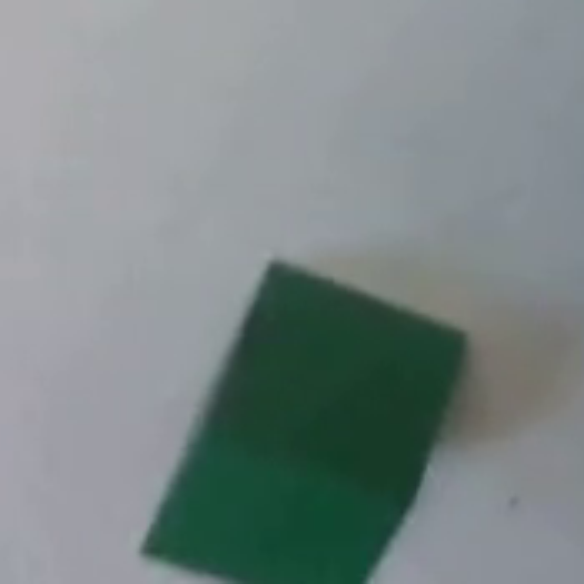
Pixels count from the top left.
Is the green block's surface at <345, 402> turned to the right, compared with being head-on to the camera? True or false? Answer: true
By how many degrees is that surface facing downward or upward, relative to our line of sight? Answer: 35 degrees up
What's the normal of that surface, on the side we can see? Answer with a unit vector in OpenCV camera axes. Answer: (0.29, -0.58, -0.76)
